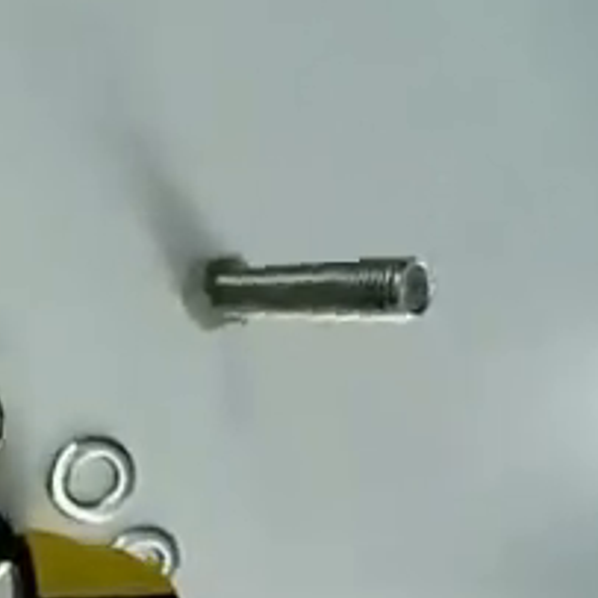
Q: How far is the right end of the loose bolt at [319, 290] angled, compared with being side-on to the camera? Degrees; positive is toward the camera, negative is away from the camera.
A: 52
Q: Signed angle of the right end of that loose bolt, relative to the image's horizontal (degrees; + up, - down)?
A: 0
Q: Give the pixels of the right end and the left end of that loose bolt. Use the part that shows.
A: [431, 289] and [204, 291]
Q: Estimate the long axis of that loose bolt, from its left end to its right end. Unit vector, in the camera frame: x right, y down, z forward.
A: x=0.63, y=0.01, z=-0.78
